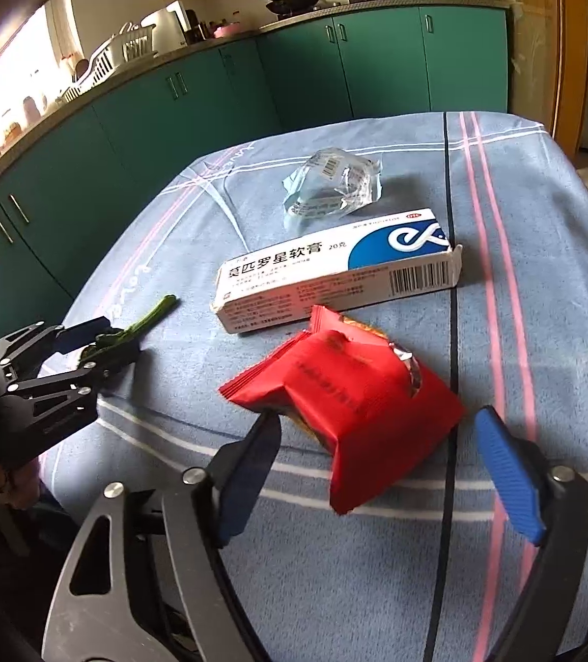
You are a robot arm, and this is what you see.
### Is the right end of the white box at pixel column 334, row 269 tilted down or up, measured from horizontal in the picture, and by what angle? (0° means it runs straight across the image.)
14° up

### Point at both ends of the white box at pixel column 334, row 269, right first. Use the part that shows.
column 460, row 242 and column 210, row 303

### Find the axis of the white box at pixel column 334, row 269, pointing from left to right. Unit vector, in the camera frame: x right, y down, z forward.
(0.95, -0.23, -0.22)

